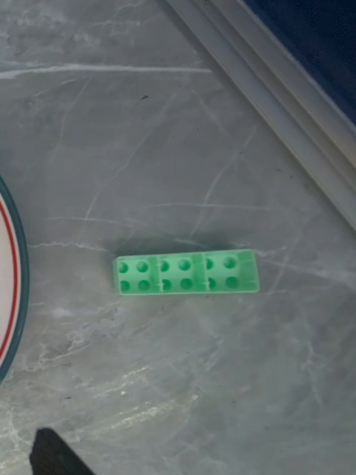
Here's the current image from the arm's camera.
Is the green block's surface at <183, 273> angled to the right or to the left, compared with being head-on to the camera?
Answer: Right.
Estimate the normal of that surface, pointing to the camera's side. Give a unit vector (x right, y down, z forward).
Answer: [0.32, -0.12, -0.94]
